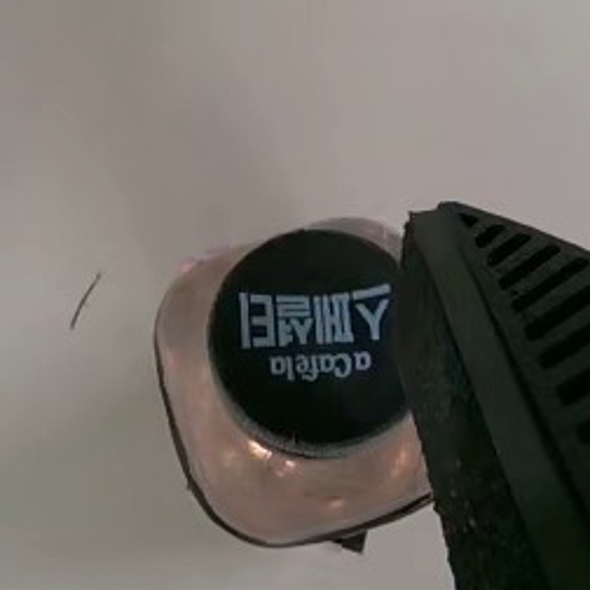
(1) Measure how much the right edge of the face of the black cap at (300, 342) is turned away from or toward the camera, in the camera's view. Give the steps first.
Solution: Normal (right, down, forward): [0.03, -0.21, -0.98]
Result: 2 degrees away from the camera
